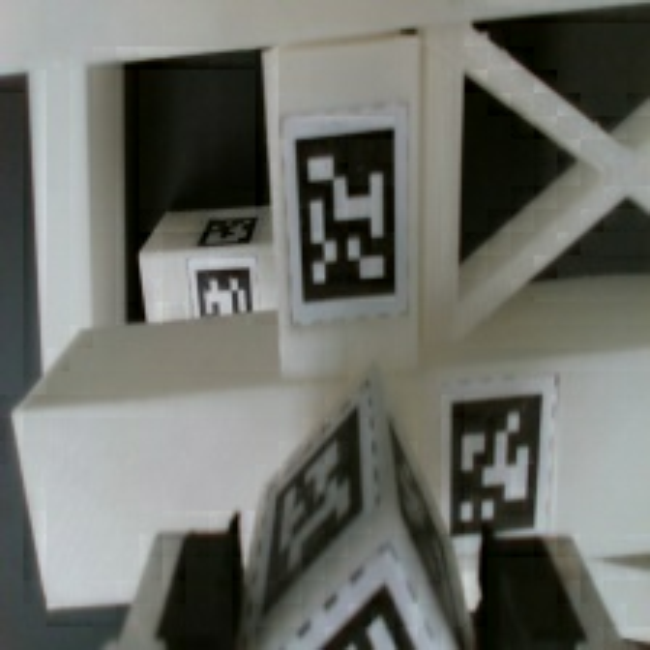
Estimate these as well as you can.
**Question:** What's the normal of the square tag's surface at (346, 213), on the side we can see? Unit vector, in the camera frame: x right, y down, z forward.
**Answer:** [0.00, 0.34, -0.94]

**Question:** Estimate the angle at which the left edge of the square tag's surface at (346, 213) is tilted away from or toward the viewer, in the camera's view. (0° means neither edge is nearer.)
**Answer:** 3° toward the viewer.

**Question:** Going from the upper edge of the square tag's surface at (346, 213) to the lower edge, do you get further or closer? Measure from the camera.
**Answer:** Further.

